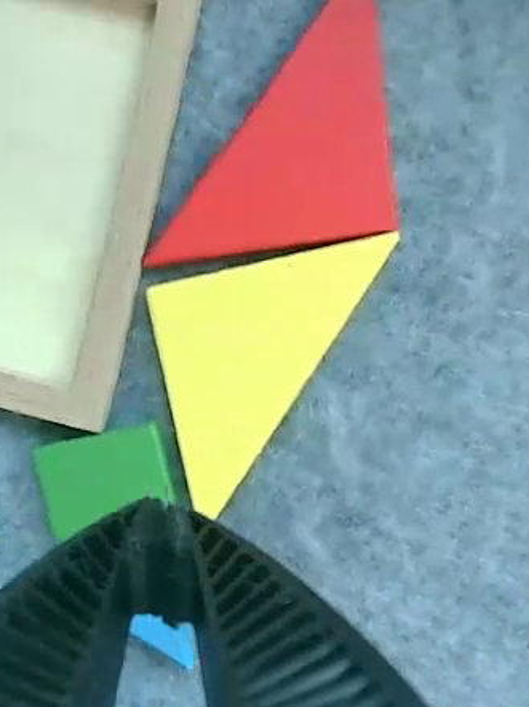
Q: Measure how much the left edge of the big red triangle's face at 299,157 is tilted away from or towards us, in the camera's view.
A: 5 degrees towards
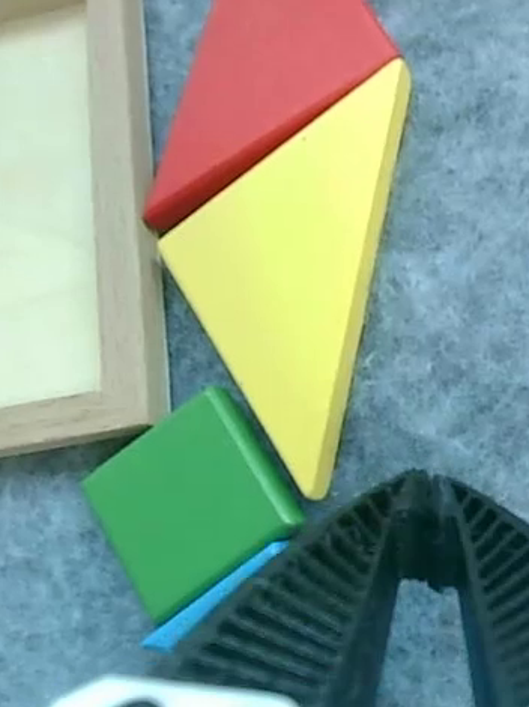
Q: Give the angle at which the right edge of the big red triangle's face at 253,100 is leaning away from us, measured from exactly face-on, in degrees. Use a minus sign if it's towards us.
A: -29
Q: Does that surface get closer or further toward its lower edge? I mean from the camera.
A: closer
